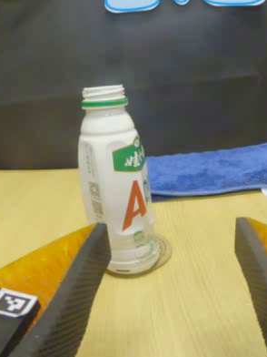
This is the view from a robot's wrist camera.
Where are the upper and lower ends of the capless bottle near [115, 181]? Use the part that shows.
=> [98, 86] and [140, 275]
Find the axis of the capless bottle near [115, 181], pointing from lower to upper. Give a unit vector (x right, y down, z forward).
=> [-0.16, -0.94, -0.30]
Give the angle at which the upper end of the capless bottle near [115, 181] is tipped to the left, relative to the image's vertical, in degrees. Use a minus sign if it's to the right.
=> 13
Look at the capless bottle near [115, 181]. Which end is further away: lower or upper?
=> the lower end
